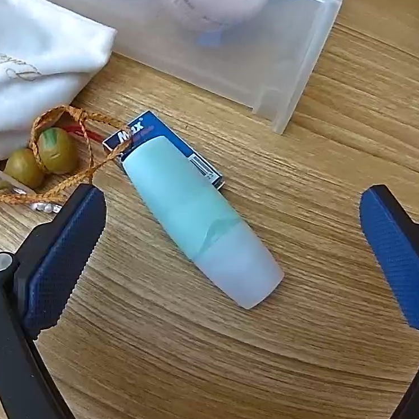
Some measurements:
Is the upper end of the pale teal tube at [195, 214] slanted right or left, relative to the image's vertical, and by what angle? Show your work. Ends: upper [128, 125]; lower [267, 297]
Result: 39° left
